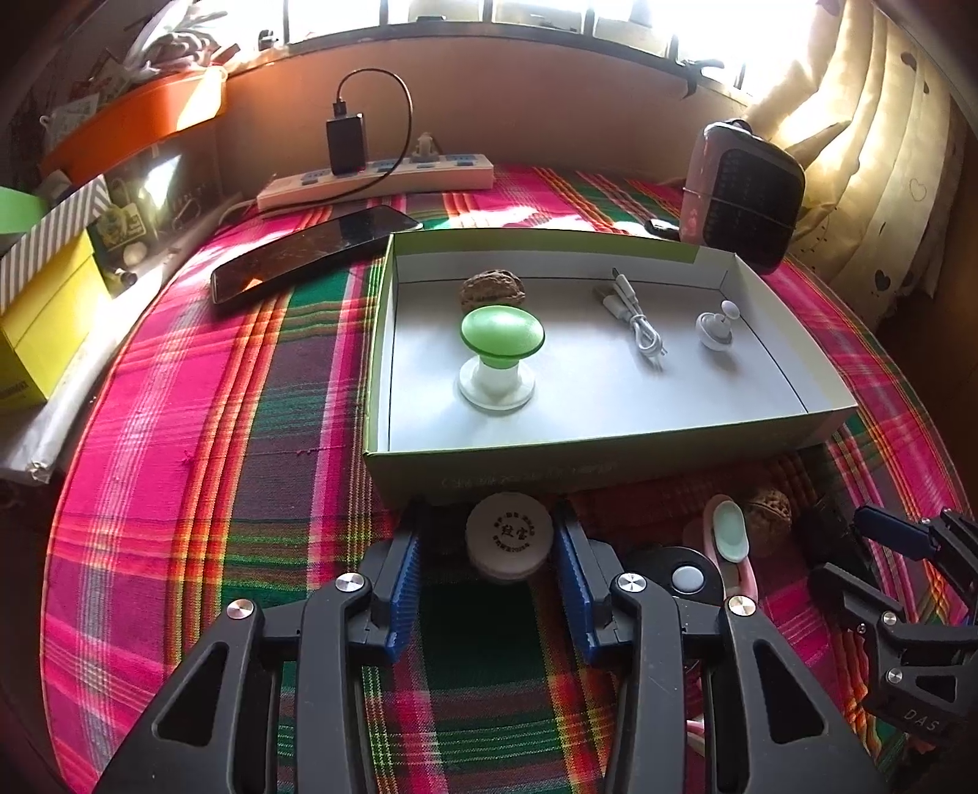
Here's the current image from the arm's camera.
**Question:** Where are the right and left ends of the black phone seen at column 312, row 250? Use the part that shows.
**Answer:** column 419, row 215 and column 211, row 297

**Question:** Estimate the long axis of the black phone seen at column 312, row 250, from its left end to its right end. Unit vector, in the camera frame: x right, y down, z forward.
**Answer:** x=0.77, y=-0.45, z=0.45

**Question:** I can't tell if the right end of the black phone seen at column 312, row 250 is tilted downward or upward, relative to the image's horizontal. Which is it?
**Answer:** Upward

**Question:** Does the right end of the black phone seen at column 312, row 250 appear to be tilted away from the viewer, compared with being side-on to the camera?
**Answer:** Yes

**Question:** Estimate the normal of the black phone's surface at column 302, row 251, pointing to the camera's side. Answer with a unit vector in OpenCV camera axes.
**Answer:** x=0.05, y=-0.66, z=-0.75

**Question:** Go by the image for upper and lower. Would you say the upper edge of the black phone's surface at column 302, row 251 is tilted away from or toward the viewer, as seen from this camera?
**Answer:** Away from the viewer

